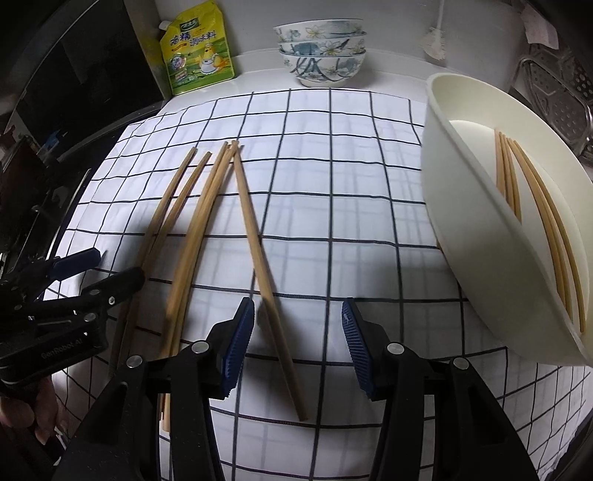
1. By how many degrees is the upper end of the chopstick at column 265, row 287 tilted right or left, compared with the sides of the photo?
14° left.
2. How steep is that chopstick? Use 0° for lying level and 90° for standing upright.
1°.
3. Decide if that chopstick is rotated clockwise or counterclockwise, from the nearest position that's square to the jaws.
Counterclockwise.
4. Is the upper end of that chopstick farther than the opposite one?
Yes.
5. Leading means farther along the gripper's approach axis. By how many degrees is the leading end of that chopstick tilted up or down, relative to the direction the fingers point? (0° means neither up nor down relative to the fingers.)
49° up.
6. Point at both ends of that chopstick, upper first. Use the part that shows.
column 236, row 151 and column 304, row 420
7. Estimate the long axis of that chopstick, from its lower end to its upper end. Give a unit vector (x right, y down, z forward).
(-0.28, -0.84, 0.46)
